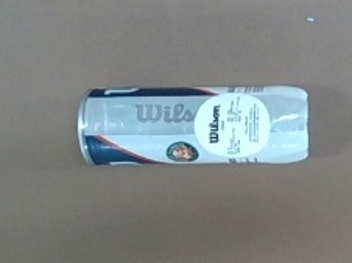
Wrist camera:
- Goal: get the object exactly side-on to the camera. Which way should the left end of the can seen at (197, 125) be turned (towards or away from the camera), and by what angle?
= Turn it 11 deg towards the camera.
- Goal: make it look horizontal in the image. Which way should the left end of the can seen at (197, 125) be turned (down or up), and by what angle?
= Turn it 1 deg up.
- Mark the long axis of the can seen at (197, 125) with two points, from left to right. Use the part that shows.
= (79, 128) and (308, 123)
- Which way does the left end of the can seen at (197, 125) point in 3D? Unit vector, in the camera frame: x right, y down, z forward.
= x=-0.98, y=0.02, z=0.22
